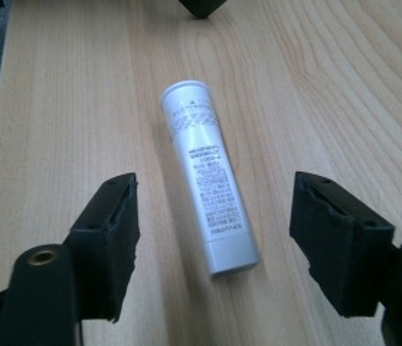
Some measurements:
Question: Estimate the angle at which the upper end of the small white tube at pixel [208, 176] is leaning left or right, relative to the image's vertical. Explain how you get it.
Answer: Ends: upper [180, 81]; lower [236, 272]
Result: left by 16 degrees

